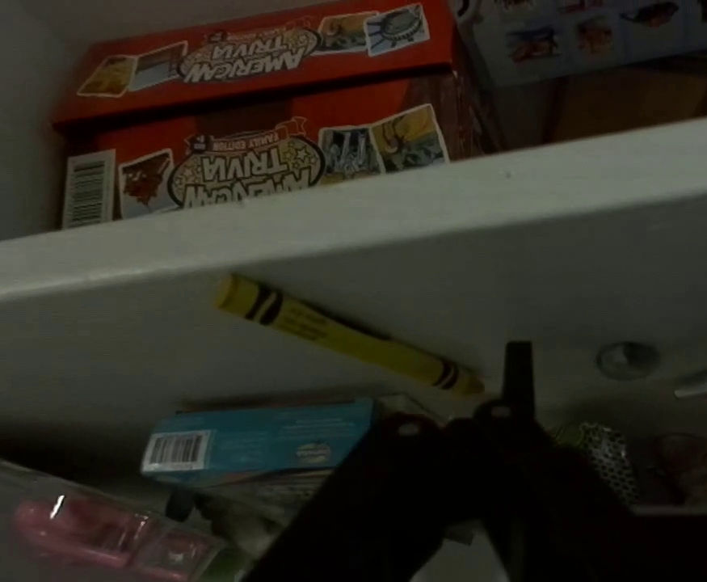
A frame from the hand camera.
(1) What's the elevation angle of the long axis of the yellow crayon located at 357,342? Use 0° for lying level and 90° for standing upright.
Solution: 2 deg
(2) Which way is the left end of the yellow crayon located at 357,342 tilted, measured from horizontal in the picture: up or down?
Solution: up
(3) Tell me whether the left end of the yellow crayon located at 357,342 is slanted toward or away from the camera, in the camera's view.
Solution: toward
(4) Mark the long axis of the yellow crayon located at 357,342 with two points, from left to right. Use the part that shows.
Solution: 219,289 and 482,391
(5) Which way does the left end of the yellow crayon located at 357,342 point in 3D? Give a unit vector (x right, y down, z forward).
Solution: [-0.80, -0.38, -0.46]
